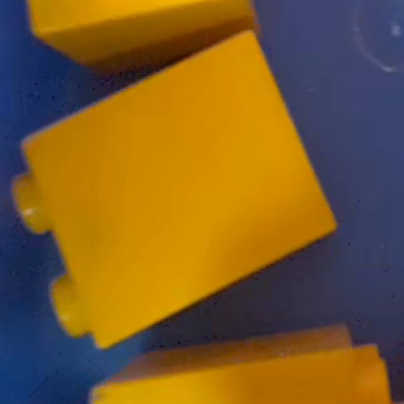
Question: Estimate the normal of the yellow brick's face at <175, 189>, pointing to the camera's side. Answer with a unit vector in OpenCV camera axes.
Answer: (-0.13, 0.04, -0.99)

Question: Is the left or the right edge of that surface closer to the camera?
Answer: Right

